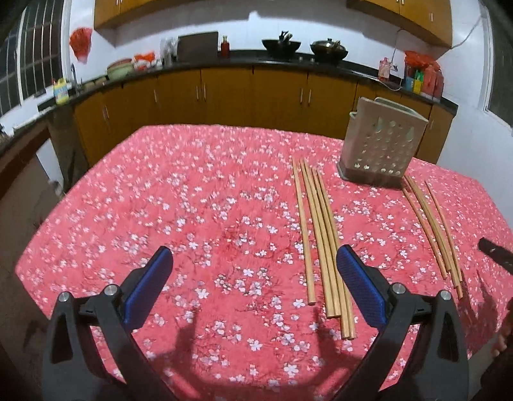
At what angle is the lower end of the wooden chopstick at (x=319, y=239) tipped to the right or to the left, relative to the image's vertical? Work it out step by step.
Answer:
Ends: lower (x=330, y=317); upper (x=301, y=161)
Result: right by 10°
